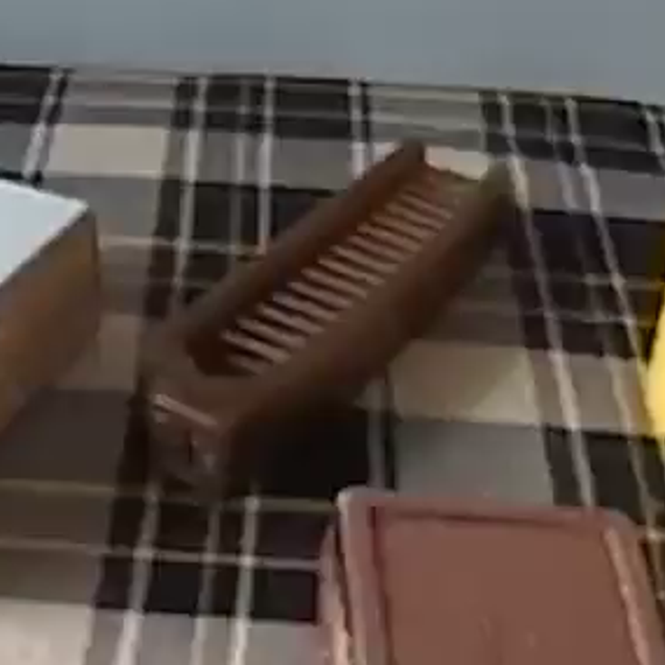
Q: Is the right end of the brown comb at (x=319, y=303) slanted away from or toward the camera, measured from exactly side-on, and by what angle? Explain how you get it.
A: Ends: right (x=488, y=162); left (x=149, y=444)
Axis, left to right (right, down, forward): x=0.52, y=-0.45, z=0.72
Result: 48° away from the camera
